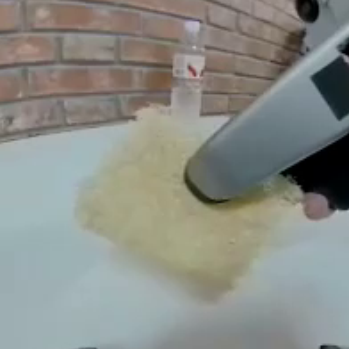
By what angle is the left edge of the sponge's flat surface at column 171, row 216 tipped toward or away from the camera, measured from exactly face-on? 1 degree toward
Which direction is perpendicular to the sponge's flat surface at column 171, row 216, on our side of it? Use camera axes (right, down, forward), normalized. [0.03, -0.29, -0.96]
